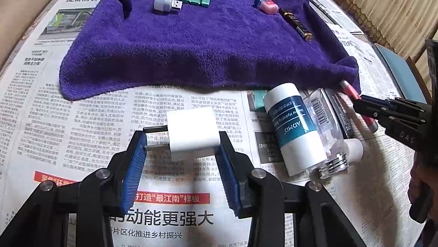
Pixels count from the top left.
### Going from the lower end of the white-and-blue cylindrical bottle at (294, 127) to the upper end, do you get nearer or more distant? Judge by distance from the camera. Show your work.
Ends: upper (278, 85); lower (307, 170)
Axis, lower to upper (right, down, forward): x=-0.22, y=-0.92, z=0.34
Result: More distant.

